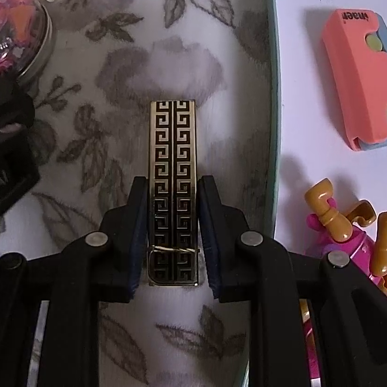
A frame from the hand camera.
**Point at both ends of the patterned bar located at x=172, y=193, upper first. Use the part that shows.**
x=171, y=100 and x=173, y=285

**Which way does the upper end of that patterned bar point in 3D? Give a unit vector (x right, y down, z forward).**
(-0.03, -1.00, 0.06)

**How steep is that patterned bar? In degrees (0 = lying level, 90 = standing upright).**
1°

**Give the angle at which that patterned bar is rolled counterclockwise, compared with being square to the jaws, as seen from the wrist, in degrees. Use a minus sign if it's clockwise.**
1

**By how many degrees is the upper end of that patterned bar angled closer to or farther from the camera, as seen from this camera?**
farther by 4°

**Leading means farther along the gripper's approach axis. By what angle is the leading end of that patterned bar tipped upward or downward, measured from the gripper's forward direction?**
up by 55°

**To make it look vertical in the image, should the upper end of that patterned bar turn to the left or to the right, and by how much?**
turn it right by 1°

